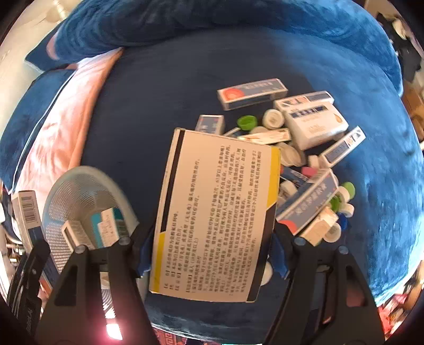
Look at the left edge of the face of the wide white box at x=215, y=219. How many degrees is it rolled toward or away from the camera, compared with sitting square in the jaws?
Toward by 3 degrees

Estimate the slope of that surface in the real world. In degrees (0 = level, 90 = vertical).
13 degrees

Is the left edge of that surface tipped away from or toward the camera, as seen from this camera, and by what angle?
Toward by 5 degrees

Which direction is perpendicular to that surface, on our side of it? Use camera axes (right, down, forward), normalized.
x=0.08, y=-0.19, z=-0.98

